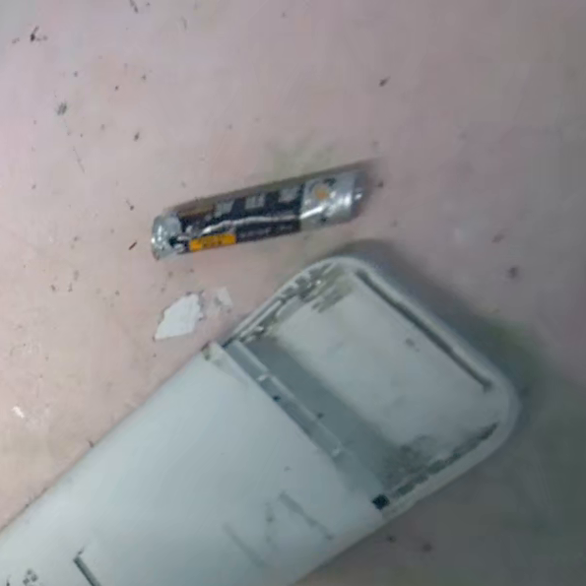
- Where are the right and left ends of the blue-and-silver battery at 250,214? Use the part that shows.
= 366,188 and 151,237
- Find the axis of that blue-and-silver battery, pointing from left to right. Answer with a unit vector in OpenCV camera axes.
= [1.00, -0.05, -0.08]
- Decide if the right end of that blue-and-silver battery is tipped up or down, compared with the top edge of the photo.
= up
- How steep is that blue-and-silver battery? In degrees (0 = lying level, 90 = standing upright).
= 1 deg
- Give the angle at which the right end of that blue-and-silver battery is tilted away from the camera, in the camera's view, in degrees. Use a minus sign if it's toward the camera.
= -7
